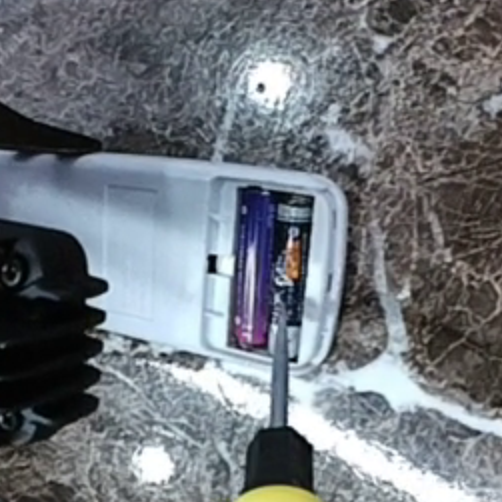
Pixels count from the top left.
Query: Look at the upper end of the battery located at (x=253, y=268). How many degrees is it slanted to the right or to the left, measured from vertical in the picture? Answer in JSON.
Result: {"direction": "right", "degrees": 3}
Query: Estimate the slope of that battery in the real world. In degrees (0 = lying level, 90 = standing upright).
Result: 8°.
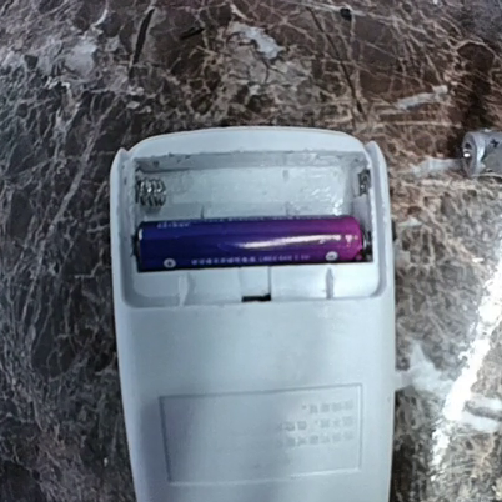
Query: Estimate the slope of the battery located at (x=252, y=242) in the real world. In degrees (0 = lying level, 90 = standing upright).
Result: 15°.
